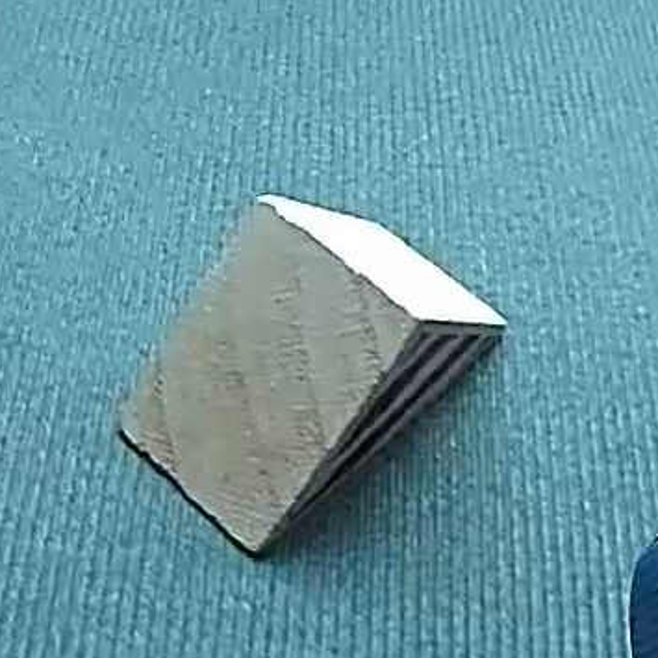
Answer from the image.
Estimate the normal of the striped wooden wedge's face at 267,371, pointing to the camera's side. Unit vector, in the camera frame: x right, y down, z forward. [-0.42, -0.02, -0.91]
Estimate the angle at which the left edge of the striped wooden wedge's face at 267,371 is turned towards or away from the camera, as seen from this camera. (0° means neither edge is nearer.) Away by 28 deg
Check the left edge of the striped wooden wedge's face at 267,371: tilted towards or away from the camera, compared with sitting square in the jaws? Away
